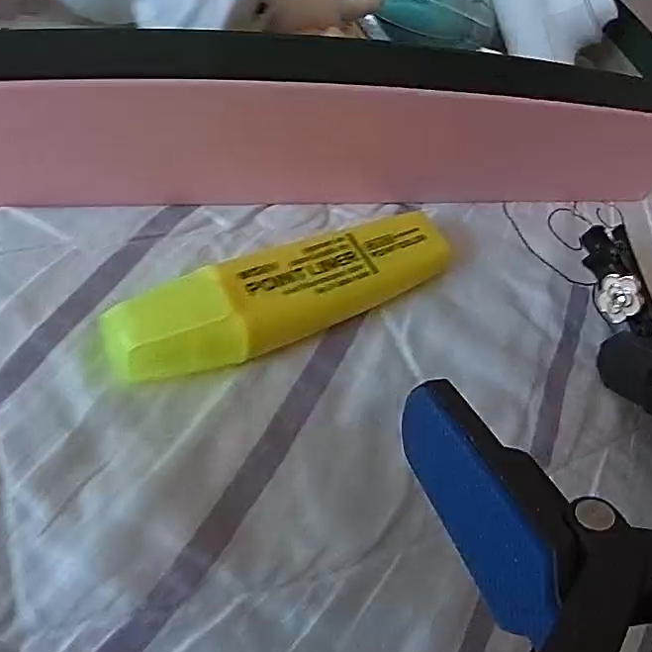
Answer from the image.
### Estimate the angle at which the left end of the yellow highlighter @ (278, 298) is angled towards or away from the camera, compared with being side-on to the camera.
31° towards.

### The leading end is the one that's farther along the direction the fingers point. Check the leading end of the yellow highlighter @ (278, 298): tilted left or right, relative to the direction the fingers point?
Right.

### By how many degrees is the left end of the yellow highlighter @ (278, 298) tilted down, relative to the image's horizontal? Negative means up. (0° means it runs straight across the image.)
20

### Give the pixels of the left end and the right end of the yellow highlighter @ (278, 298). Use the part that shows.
(107, 355) and (445, 233)

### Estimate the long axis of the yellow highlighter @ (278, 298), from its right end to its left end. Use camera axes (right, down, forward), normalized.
x=-0.79, y=0.32, z=-0.52

